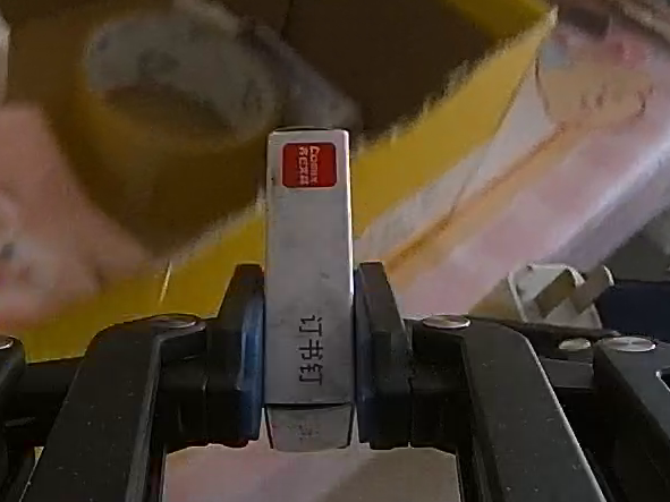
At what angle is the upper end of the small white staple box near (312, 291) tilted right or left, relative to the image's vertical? Right by 1 degree.
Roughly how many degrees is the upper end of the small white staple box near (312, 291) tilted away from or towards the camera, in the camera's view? Away from the camera by 32 degrees.
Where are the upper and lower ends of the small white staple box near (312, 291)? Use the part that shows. (314, 129) and (310, 452)
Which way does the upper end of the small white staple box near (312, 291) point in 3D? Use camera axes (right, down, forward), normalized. (0.00, -0.83, 0.55)
